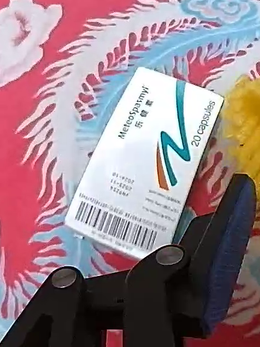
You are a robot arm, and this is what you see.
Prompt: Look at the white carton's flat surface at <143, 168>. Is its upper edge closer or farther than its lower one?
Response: Farther

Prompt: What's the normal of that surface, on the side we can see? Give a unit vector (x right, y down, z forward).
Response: x=-0.16, y=-0.33, z=-0.93

